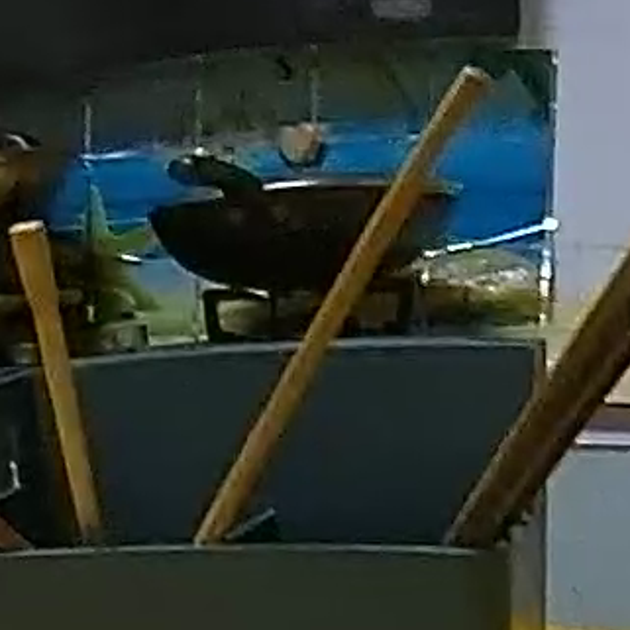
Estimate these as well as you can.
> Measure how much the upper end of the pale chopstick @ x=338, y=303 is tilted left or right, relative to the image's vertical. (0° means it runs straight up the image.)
right by 30°
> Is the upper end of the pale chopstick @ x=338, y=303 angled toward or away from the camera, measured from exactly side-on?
toward the camera
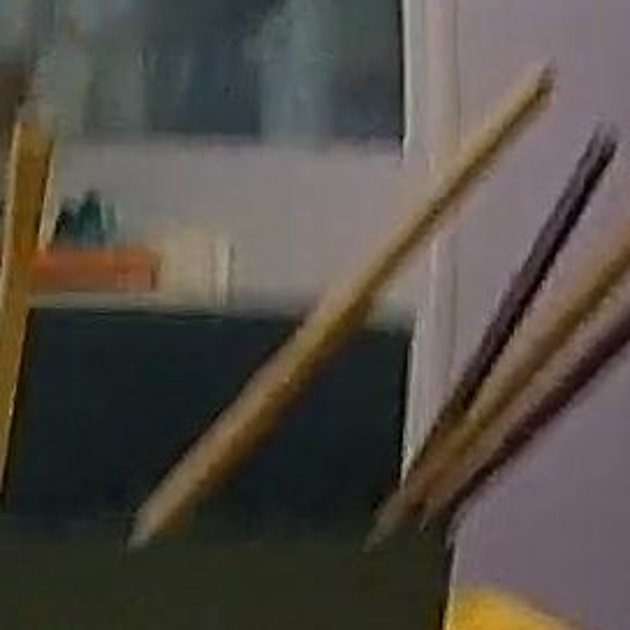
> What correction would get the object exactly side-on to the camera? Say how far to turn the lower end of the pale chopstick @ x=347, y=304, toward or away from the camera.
0°
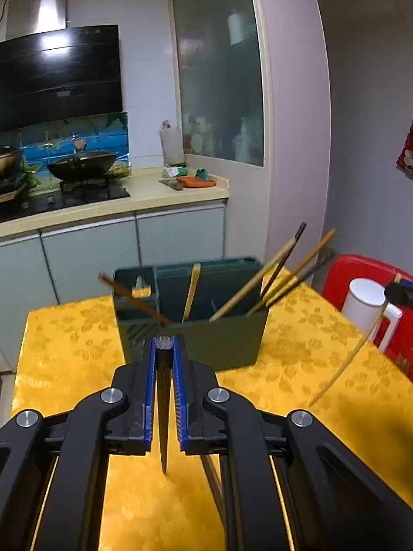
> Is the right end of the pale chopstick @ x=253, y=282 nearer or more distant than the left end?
nearer
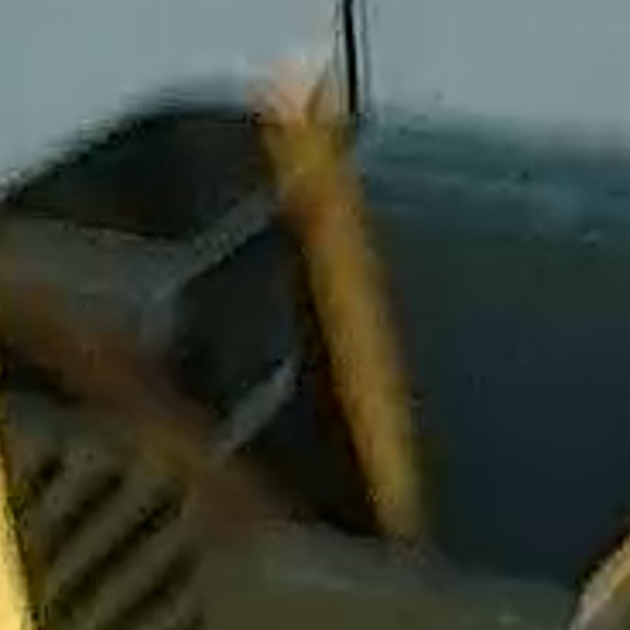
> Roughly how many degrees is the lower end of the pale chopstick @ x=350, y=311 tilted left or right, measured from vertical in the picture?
right by 14°
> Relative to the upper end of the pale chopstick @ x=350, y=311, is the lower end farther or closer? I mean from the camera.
farther
